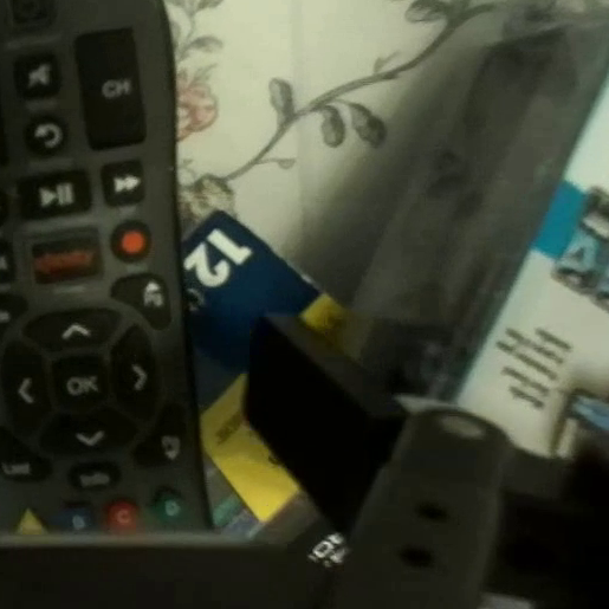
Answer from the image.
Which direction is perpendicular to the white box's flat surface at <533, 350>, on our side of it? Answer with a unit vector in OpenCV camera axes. [0.55, 0.18, -0.82]
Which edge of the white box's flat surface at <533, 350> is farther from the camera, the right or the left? right
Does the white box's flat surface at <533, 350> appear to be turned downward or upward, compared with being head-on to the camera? down
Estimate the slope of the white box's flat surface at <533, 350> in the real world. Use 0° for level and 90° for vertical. 14 degrees
